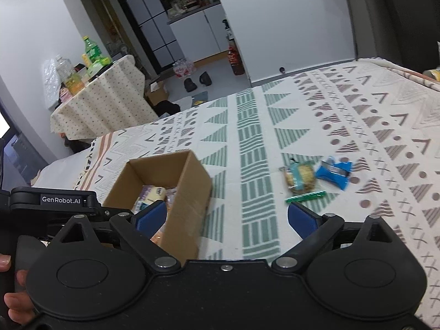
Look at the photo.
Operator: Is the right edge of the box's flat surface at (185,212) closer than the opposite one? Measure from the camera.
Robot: no
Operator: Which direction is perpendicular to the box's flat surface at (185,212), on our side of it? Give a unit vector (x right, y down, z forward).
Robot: [0.91, -0.18, -0.38]
